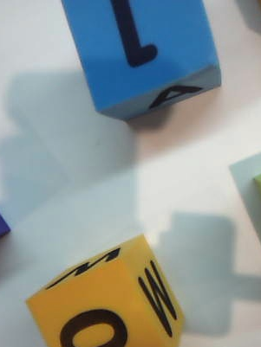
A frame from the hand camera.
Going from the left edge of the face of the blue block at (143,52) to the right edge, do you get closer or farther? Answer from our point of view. closer
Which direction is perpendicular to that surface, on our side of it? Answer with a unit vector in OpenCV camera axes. [-0.23, 0.08, -0.97]
